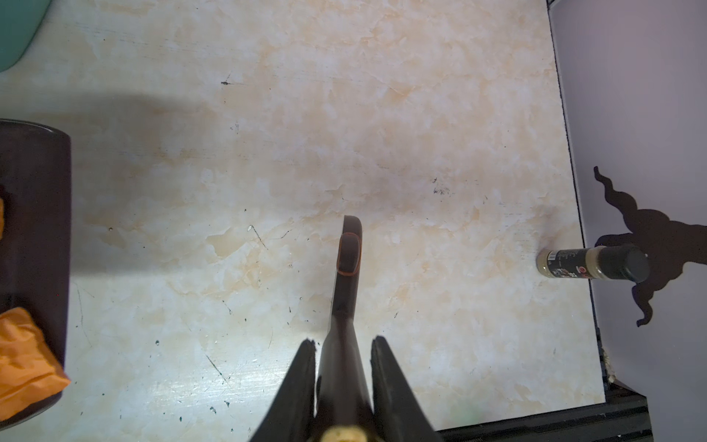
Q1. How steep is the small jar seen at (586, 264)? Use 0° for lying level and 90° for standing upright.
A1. 85°.

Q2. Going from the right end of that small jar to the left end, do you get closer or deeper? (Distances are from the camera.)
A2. Deeper.

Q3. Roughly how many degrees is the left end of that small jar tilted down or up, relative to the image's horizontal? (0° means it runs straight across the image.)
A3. Down by 2°.

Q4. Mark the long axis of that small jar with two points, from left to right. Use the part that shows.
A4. (537, 266) and (648, 261)

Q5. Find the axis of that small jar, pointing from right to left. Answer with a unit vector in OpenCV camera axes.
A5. x=-0.29, y=0.20, z=0.94

